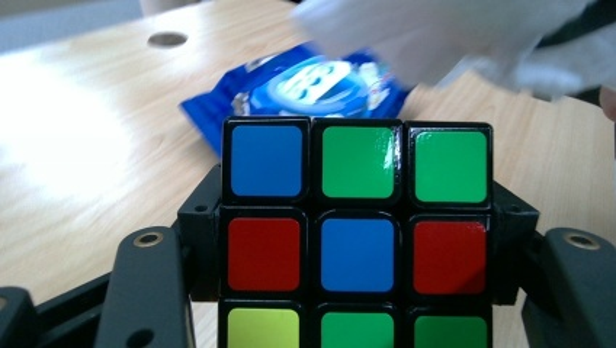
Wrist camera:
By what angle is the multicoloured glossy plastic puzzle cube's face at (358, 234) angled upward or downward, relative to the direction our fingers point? 22 degrees up.
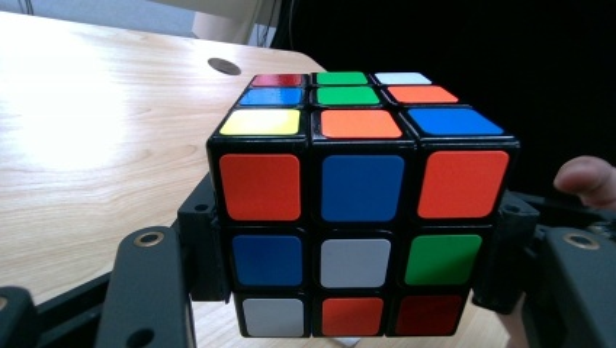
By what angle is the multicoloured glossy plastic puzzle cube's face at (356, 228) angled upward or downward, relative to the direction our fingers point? 9 degrees down.
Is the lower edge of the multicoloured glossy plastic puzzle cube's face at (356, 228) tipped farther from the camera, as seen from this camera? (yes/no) Yes.
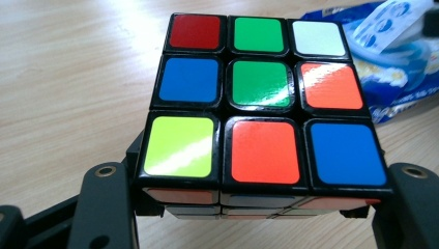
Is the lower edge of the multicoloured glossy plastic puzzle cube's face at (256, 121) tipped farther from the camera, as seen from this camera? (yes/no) No.
